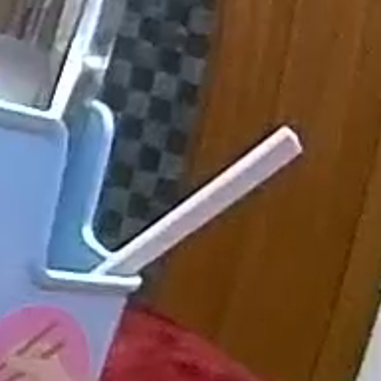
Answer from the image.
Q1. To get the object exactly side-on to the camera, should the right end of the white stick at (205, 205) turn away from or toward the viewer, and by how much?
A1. Turn it 1 degree away from the viewer

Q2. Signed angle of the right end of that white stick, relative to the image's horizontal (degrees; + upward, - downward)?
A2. 37

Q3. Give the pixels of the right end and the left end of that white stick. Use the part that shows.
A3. (297, 134) and (110, 274)

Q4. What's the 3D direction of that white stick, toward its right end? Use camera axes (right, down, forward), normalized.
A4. [0.82, -0.57, -0.02]

